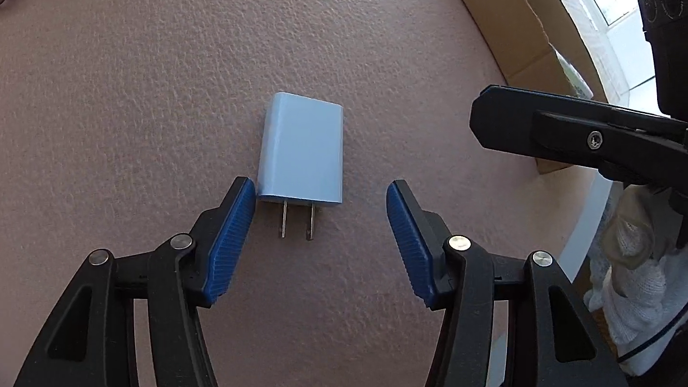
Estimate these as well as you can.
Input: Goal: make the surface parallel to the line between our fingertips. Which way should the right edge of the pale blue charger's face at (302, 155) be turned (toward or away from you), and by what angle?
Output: Turn it 22° toward me
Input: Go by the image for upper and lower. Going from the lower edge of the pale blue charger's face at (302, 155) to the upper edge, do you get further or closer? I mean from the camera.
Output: Further
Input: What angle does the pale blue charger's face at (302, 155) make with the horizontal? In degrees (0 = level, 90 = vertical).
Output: 4°
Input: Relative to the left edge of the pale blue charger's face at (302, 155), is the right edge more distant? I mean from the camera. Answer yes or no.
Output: Yes
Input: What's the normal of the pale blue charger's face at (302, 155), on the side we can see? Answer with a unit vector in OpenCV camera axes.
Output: [0.45, -0.17, -0.88]
